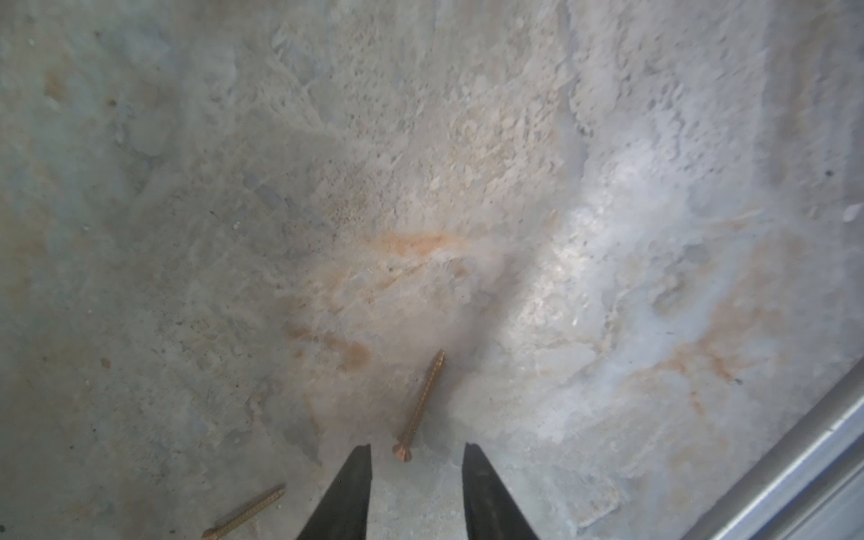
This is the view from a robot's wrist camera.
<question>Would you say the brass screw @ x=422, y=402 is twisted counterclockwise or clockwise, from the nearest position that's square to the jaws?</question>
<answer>clockwise</answer>
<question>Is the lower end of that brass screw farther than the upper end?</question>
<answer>yes</answer>
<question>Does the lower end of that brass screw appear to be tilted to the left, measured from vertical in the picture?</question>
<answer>yes</answer>
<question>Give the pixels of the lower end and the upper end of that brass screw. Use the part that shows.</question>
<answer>x=398, y=459 and x=443, y=350</answer>
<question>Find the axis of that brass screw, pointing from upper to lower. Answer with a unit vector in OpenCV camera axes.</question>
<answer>(-0.37, 0.92, 0.13)</answer>
